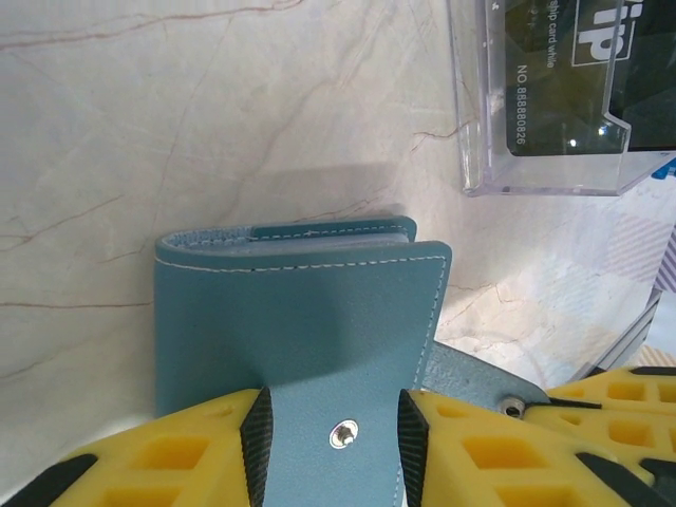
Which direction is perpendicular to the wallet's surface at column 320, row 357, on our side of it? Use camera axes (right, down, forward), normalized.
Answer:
x=0.50, y=0.31, z=-0.81
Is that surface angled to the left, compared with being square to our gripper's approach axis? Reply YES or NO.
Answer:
NO
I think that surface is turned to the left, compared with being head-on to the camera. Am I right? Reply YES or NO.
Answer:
NO
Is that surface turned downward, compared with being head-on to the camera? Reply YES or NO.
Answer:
YES
